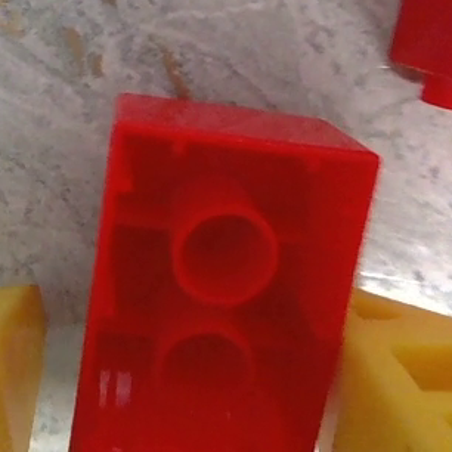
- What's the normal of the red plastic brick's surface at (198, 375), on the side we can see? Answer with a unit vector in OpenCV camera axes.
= [0.10, 0.30, -0.95]
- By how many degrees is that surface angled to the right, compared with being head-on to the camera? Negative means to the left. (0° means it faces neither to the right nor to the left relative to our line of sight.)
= 3
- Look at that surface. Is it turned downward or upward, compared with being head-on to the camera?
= Down.
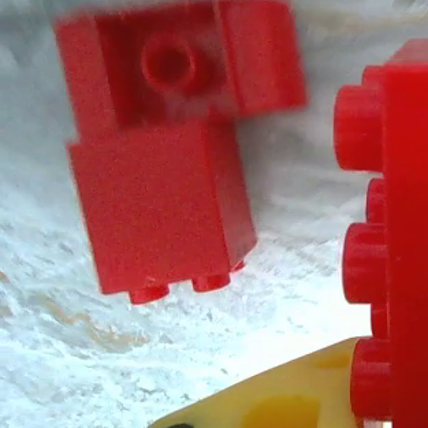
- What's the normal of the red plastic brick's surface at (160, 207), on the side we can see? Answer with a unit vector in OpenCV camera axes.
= [-0.27, 0.15, -0.95]
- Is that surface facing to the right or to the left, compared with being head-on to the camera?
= Left.
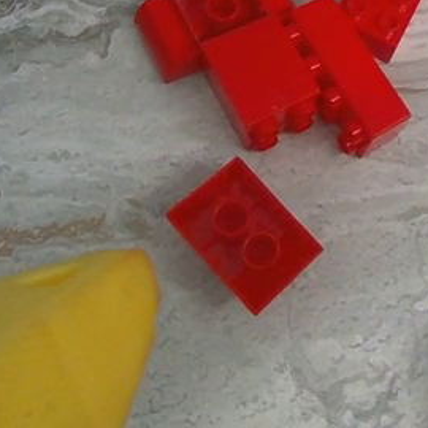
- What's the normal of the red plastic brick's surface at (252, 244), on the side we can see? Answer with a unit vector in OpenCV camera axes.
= [-0.13, -0.18, -0.97]
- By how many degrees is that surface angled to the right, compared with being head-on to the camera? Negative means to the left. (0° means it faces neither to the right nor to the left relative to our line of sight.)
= -4
